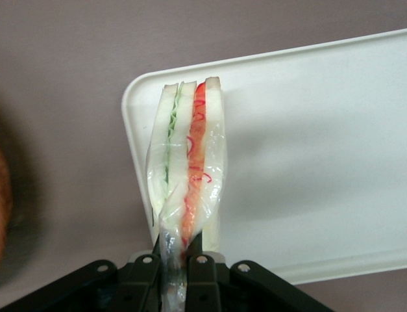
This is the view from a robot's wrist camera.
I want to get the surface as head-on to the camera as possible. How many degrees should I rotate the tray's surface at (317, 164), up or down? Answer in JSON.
{"turn": "up", "degrees": 16}

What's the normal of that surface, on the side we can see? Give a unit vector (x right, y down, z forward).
[0.03, 0.22, -0.97]

